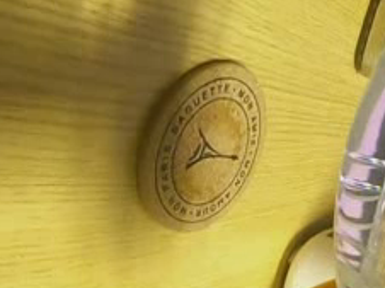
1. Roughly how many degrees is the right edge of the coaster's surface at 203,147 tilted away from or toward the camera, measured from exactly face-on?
Away by 48°.
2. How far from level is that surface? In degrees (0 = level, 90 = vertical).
1°.
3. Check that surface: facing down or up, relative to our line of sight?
Down.
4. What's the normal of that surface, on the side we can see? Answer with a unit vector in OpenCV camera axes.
x=0.71, y=0.20, z=-0.67
